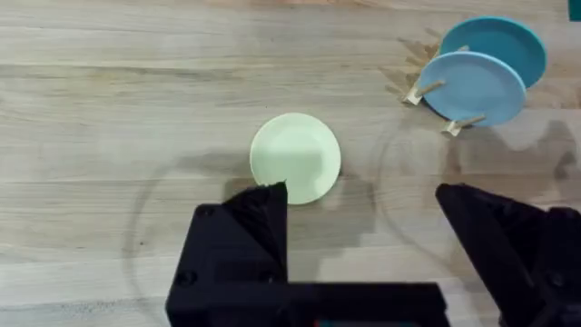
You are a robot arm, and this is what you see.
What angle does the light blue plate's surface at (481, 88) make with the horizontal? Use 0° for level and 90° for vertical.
80°
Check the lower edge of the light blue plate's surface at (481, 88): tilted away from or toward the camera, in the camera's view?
Away from the camera
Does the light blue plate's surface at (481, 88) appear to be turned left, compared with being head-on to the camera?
Yes
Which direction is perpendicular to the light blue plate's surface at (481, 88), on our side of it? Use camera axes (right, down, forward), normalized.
[-0.56, 0.77, -0.30]
